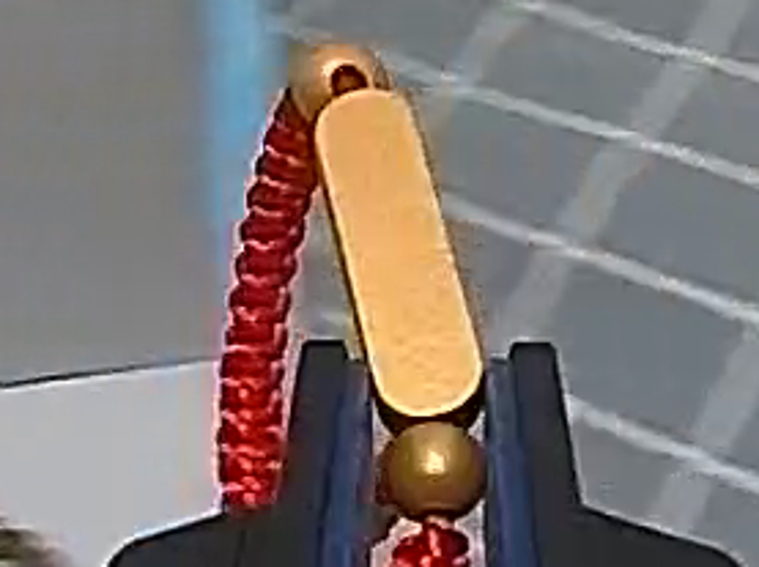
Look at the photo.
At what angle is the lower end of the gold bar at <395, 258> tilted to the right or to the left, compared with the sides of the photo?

right by 14 degrees

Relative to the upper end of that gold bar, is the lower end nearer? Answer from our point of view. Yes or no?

yes

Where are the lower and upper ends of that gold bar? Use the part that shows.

<438, 425> and <352, 91>

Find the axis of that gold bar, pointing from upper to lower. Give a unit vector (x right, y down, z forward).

[0.17, 0.69, -0.70]

